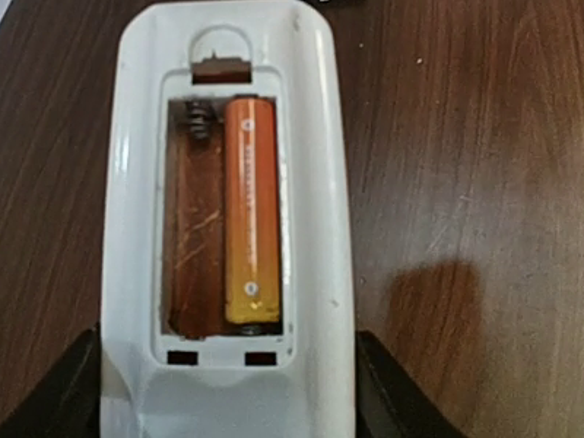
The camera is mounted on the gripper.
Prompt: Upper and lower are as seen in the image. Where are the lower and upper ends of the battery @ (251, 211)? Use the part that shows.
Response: (255, 324) and (246, 98)

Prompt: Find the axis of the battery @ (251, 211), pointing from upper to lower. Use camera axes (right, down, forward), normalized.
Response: [0.06, 0.98, -0.16]

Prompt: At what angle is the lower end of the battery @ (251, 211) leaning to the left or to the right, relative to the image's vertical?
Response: 2° right

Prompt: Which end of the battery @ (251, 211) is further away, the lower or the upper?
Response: upper

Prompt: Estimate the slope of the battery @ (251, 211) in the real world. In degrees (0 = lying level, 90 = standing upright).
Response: 6°

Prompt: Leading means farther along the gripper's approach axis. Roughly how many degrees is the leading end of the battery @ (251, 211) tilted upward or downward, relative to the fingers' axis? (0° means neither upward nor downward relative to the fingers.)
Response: 42° up

